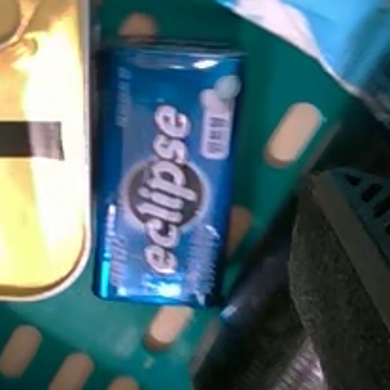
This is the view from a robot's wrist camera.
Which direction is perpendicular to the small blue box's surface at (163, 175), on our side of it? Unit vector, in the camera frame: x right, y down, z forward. x=0.05, y=0.36, z=-0.93
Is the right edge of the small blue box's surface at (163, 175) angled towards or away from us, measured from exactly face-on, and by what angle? 0°
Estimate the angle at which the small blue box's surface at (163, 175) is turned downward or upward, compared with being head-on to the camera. 20° down
